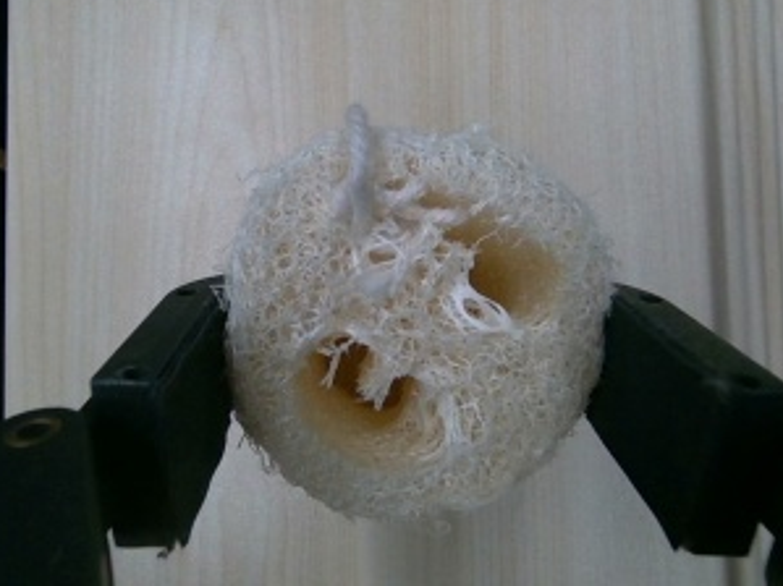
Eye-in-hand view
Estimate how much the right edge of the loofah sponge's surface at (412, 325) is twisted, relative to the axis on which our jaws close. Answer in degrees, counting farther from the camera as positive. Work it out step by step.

Normal (right, down, forward): [0.11, 0.17, -0.98]
Line between the fingertips: [1.00, 0.00, 0.07]
Result: 2

